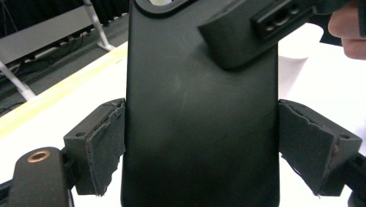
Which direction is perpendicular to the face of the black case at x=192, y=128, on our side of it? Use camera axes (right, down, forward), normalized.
x=-0.06, y=-0.04, z=-1.00
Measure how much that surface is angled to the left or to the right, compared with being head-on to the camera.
0°.
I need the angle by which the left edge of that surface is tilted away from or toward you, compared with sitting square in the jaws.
Away from me by 3°.
